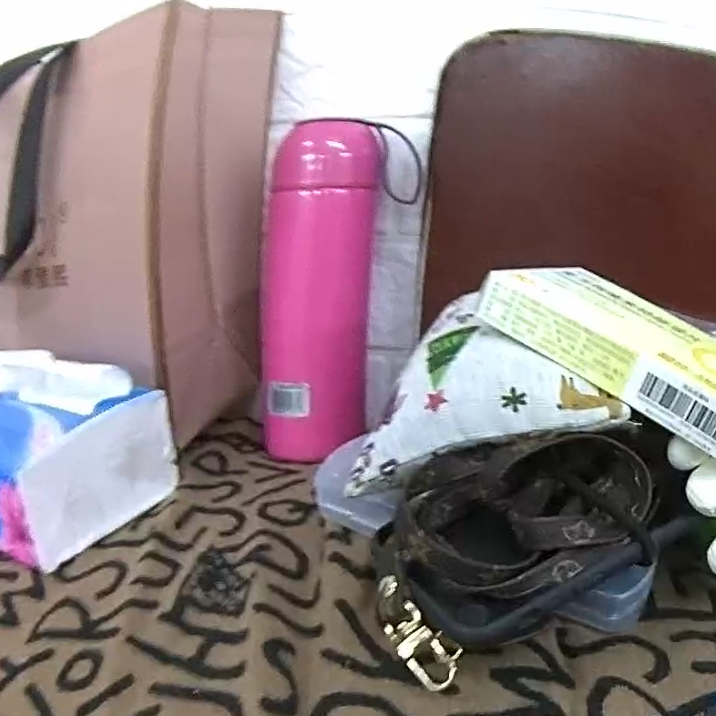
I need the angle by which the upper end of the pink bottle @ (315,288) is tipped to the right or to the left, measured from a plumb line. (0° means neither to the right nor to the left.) Right by 4 degrees.
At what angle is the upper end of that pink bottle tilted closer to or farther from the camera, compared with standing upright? Farther by 12 degrees.
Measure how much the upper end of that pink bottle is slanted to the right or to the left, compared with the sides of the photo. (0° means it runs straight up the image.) Right by 4 degrees.
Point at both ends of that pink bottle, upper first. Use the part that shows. (335,119) and (310,461)
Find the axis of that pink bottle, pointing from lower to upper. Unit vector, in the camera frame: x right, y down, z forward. (0.02, -0.99, -0.13)
